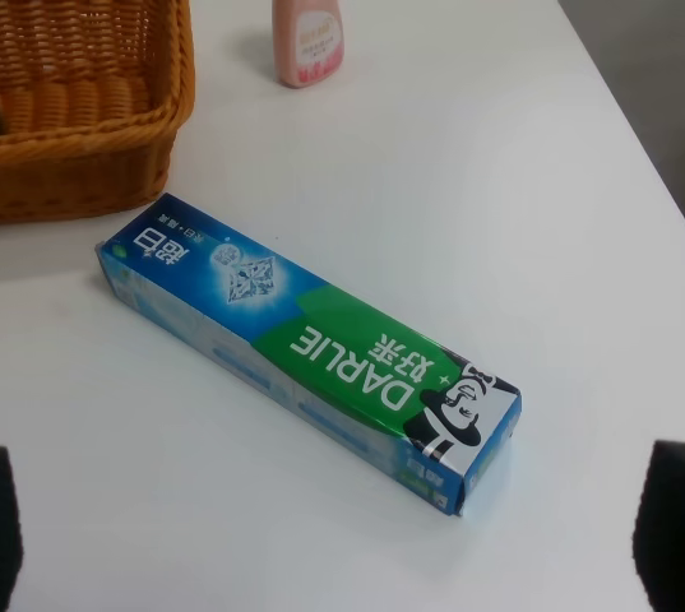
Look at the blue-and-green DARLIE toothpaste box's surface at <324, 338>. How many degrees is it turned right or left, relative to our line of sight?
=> left by 3°
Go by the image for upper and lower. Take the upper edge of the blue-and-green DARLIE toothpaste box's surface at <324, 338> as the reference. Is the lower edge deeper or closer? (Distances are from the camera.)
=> closer
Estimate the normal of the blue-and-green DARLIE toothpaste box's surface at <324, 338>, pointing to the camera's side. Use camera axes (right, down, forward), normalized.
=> x=-0.02, y=-0.59, z=-0.81
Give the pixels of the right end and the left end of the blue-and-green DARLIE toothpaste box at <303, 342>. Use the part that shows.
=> <491, 466> and <116, 220>
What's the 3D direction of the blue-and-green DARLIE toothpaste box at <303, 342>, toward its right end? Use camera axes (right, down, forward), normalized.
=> x=0.79, y=0.49, z=-0.37
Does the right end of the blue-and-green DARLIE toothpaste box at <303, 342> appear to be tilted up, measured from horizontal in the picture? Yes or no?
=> no
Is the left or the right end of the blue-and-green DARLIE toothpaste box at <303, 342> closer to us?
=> the right end
